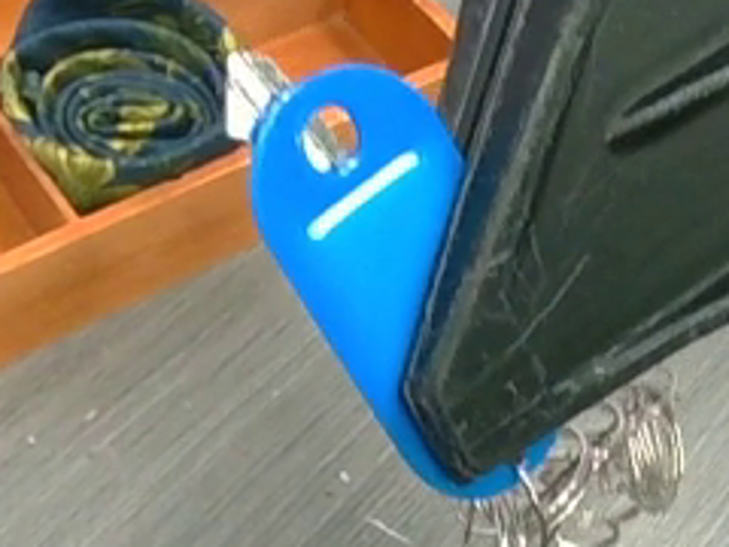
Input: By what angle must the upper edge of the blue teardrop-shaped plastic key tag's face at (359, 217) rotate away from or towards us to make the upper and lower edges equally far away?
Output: turn it 2° away from us
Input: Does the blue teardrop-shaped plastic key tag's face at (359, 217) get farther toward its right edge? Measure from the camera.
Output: yes
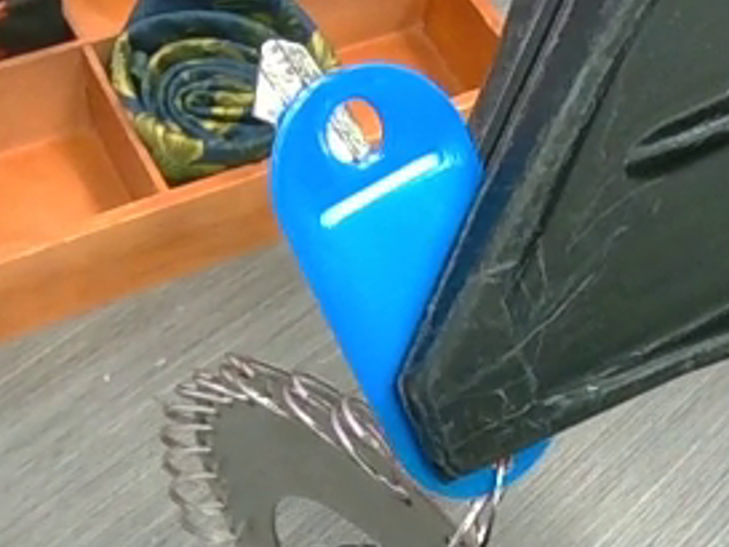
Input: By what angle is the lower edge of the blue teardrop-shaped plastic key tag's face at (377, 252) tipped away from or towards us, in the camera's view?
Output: 7° away from us
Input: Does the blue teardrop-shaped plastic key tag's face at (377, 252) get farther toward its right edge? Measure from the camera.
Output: yes
